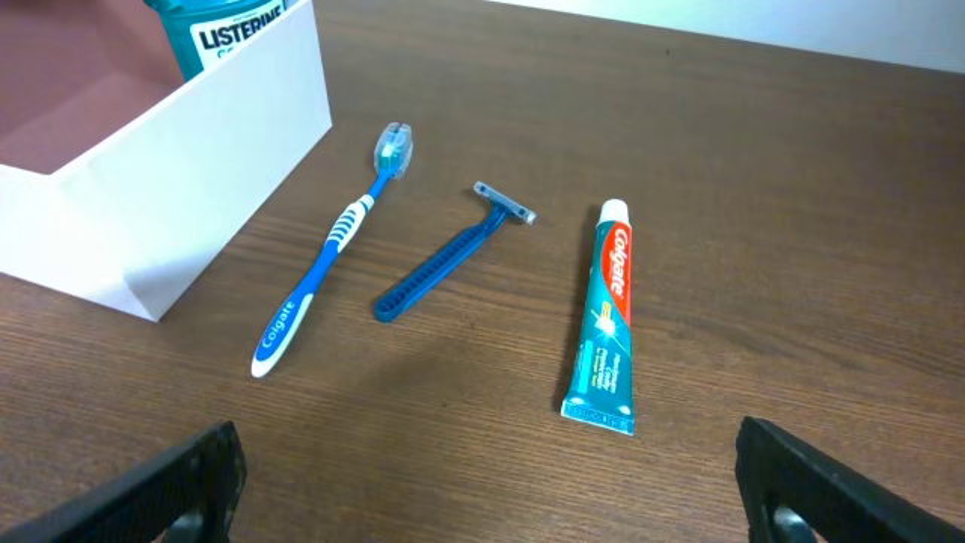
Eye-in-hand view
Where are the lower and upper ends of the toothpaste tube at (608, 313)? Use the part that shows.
(597, 429) and (618, 199)
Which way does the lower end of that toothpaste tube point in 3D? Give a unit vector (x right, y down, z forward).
(-0.22, 0.79, -0.58)
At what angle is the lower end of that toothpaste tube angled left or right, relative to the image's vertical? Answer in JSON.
{"direction": "left", "degrees": 5}
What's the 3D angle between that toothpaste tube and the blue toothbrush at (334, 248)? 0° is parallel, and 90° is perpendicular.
6 degrees
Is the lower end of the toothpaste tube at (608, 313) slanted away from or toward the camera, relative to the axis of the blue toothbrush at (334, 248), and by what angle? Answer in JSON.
{"direction": "away", "degrees": 6}
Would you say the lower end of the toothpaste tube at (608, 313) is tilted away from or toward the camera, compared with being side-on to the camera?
toward
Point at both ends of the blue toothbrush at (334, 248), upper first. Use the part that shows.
(413, 129) and (250, 374)
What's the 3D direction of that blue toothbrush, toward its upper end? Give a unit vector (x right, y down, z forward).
(0.26, -0.72, 0.64)
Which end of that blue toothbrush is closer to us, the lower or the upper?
lower
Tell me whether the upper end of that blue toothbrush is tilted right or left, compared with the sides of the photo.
right
